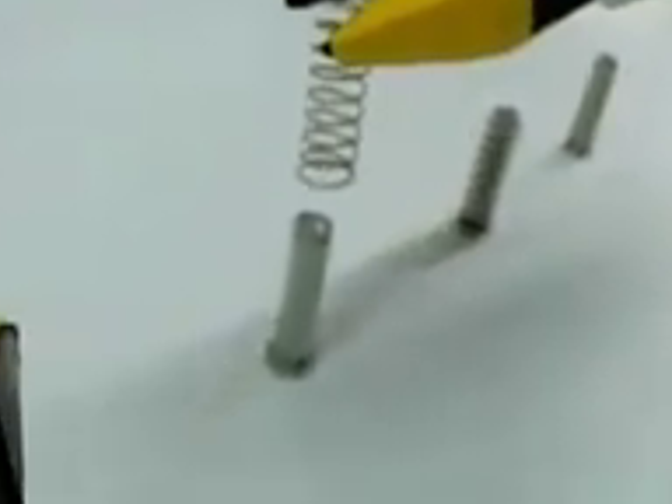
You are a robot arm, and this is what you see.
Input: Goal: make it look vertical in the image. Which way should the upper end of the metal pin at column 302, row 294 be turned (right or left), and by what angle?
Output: turn it left by 10°
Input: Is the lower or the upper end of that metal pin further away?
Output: the lower end
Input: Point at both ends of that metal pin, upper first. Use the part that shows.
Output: column 317, row 213 and column 287, row 375
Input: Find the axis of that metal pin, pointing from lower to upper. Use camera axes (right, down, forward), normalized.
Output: (0.17, -0.77, -0.62)
